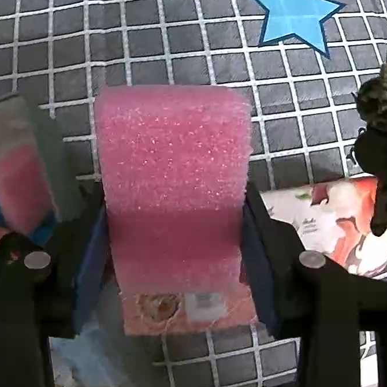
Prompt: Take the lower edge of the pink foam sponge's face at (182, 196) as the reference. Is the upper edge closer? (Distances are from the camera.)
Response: yep

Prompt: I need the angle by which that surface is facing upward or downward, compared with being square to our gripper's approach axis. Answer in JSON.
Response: {"direction": "down", "degrees": 1}

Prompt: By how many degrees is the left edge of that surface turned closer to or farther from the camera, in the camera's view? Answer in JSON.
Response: {"direction": "closer", "degrees": 6}

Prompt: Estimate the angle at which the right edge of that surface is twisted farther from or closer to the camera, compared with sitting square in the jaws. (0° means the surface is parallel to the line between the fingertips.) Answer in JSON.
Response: {"direction": "farther", "degrees": 3}

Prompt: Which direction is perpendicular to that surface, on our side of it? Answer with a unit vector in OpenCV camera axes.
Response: x=0.11, y=0.52, z=-0.85

